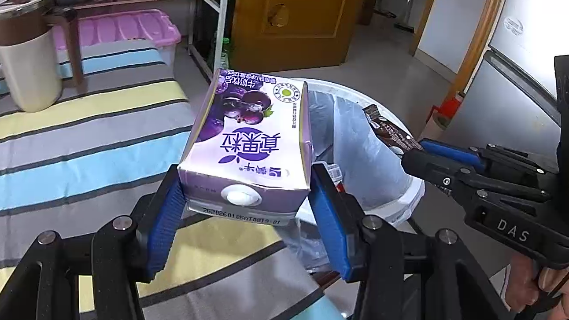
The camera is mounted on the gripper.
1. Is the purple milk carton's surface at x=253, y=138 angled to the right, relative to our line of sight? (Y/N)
Y
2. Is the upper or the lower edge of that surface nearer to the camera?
the lower edge
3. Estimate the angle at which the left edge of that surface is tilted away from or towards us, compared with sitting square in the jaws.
7° towards us
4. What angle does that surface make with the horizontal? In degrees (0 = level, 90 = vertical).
7°
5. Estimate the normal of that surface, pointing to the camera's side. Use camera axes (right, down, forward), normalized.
(0.22, -0.58, -0.78)
